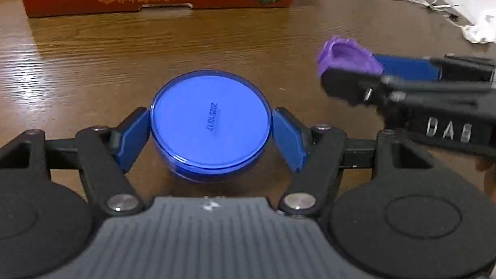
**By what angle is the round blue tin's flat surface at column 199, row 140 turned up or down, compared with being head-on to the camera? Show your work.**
Normal (right, down, forward): x=0.14, y=-0.46, z=-0.87
Result: Up by 27°.

